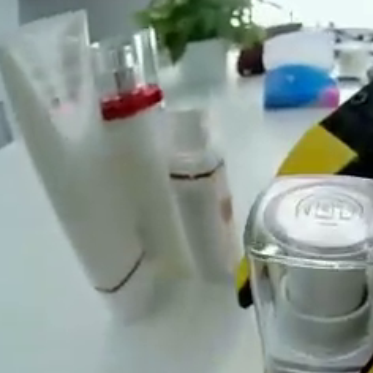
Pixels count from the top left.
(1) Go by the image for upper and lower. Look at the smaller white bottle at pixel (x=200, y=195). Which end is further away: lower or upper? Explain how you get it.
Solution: Ends: upper (x=183, y=108); lower (x=222, y=281)
Axis, lower to upper (right, down, forward): (-0.23, -0.89, -0.39)
Result: Lower
